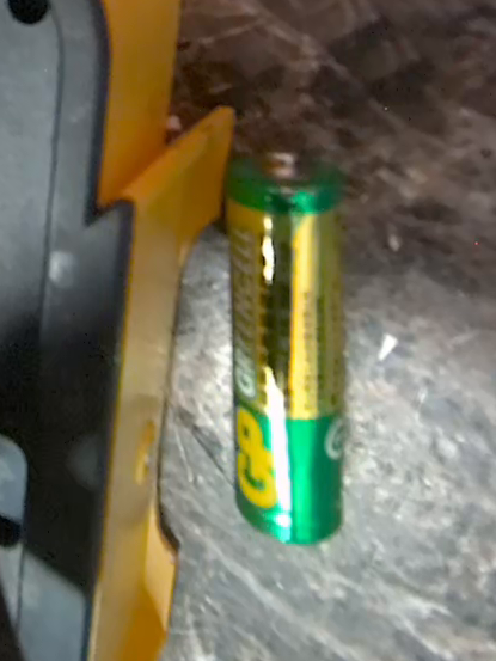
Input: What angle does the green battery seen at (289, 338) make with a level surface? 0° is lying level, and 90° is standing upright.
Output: 0°.
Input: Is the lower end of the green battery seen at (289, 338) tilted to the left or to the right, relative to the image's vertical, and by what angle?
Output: Right by 1°.
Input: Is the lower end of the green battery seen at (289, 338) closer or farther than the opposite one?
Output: Farther.
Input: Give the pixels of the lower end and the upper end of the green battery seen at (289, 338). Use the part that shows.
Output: (293, 545) and (284, 155)
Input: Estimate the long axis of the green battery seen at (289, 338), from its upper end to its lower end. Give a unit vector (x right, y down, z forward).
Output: [-0.03, 0.88, 0.47]
